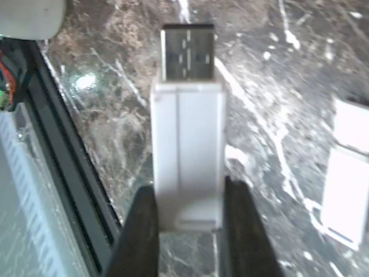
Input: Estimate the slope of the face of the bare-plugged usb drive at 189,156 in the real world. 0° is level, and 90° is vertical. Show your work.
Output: Normal (right, down, forward): (-0.06, 0.56, -0.83)
Up: (-0.67, 0.18, -0.72)
Result: 42 deg
